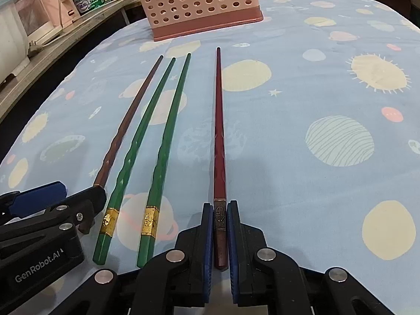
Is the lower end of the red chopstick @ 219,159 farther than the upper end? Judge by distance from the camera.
No.
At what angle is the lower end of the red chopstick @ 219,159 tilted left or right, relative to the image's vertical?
Right by 1 degree.
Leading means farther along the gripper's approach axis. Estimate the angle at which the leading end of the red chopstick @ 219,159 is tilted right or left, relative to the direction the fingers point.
Left by 1 degree.
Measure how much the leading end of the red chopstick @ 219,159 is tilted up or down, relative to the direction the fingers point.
Up by 34 degrees.
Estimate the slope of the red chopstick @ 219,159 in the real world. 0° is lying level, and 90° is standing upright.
1 degree.
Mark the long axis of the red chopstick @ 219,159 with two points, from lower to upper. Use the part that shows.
221,270 and 217,47
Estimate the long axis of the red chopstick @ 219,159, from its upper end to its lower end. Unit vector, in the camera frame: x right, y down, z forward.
(-0.01, 0.77, -0.64)
